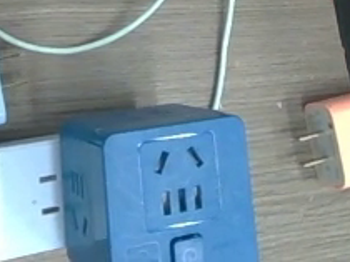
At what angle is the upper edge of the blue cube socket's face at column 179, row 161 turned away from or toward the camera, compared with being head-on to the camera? 7 deg toward
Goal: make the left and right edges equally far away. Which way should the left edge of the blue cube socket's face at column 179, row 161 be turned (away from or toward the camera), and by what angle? turn it 24 deg away from the camera
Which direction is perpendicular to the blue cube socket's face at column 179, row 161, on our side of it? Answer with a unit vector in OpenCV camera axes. x=0.41, y=0.08, z=-0.91
